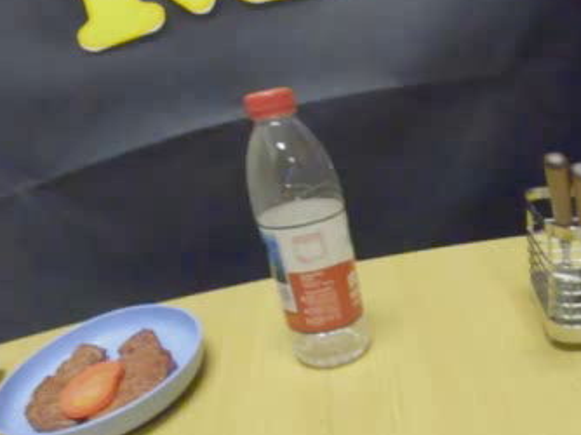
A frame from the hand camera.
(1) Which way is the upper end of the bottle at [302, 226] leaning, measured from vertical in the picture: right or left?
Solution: Left
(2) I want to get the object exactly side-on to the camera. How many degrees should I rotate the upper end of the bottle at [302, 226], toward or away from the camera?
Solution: Turn it 11 degrees away from the camera
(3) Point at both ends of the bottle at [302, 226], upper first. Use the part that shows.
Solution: [263, 90] and [336, 366]
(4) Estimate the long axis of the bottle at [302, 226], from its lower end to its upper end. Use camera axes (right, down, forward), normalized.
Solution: (-0.22, -0.96, -0.16)
